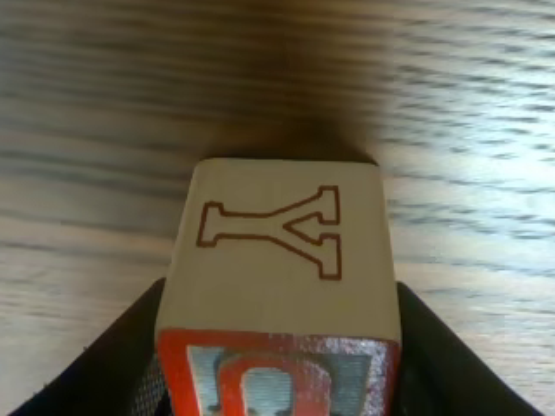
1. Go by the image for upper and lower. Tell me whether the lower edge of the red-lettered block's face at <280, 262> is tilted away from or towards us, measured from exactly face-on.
towards us
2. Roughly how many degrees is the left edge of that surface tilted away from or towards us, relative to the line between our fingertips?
2 deg away from us
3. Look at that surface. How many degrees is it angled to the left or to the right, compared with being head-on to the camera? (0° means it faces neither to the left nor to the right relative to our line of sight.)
2 deg to the left
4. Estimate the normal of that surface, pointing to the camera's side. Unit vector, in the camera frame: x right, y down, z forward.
x=-0.04, y=-0.62, z=-0.79
